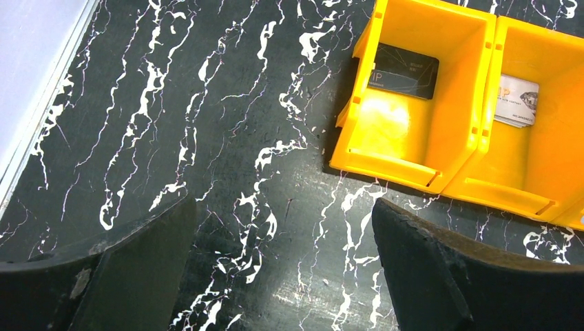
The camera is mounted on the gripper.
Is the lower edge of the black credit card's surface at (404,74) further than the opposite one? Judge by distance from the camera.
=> no
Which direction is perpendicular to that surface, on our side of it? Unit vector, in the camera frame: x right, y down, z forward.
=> x=0.05, y=-0.13, z=-0.99
